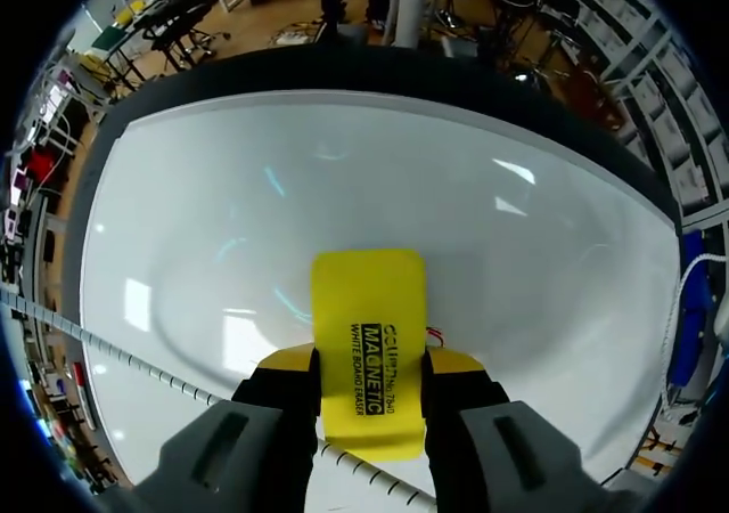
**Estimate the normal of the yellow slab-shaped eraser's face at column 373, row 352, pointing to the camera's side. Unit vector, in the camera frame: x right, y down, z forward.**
(-0.02, -0.18, -0.98)

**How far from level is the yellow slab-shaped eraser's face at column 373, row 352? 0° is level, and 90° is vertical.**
3 deg

